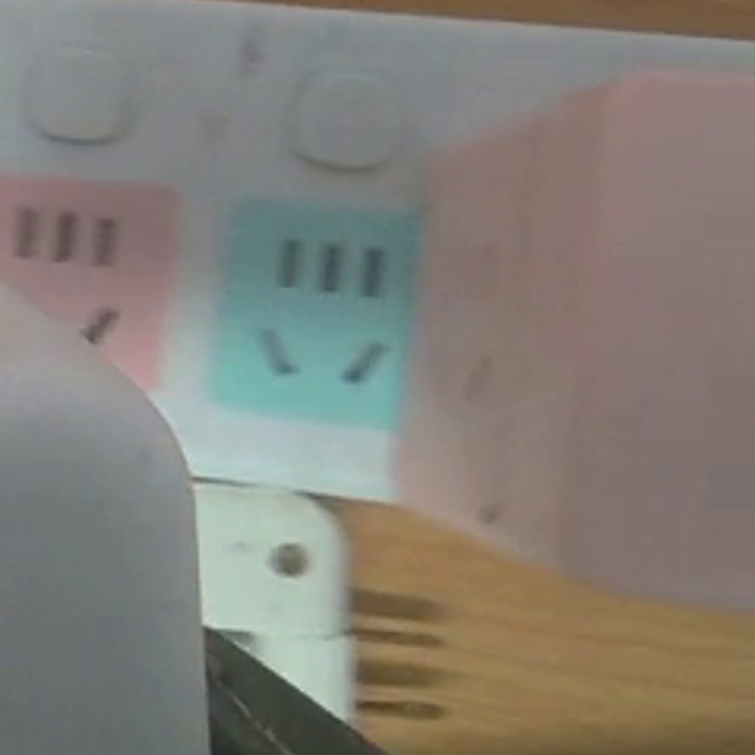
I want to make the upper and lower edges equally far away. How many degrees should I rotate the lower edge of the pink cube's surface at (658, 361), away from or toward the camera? turn it 2 degrees toward the camera
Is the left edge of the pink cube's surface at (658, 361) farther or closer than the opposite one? closer
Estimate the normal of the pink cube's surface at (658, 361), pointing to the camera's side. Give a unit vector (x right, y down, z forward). [0.25, 0.05, -0.97]
